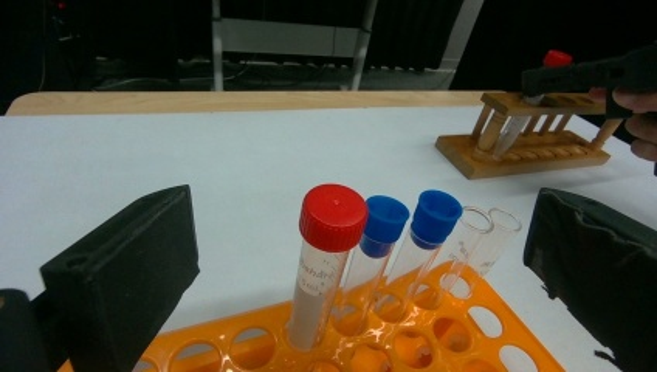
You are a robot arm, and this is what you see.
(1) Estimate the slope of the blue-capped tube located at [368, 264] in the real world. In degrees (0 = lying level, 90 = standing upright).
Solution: 90 deg
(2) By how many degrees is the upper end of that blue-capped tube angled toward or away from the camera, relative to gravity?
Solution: 0 deg
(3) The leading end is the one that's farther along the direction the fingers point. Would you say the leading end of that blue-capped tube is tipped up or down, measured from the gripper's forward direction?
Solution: down
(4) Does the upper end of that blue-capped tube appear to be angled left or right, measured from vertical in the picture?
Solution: right
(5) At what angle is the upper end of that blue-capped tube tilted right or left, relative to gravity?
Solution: 0 deg
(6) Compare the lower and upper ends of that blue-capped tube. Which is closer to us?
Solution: the upper end
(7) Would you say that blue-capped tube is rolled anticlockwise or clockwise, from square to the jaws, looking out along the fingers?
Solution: clockwise
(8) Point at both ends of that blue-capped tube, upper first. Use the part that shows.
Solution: [392, 198] and [342, 334]
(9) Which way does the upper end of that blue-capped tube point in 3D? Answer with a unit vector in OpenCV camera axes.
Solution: (0.16, -0.77, -0.61)
